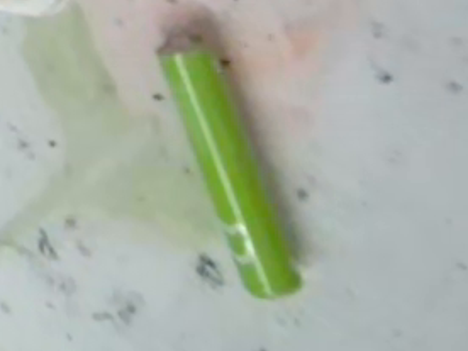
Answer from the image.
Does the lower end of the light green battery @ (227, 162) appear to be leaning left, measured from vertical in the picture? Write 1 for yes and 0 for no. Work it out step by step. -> Ends: lower (278, 297); upper (180, 38)
Result: 0
